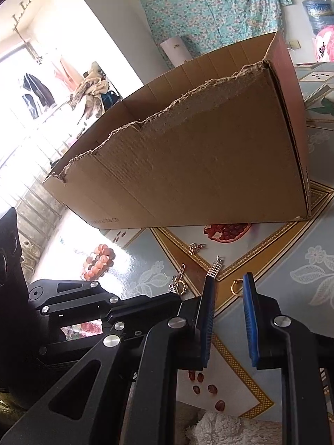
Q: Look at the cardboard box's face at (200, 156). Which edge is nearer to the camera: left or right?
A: Right.
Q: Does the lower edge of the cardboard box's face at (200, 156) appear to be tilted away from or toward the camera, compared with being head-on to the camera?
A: Away.
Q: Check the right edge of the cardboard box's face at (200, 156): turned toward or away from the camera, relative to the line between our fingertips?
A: Toward.
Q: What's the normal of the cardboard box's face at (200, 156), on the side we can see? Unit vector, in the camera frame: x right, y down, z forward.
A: (-0.35, 0.83, -0.43)
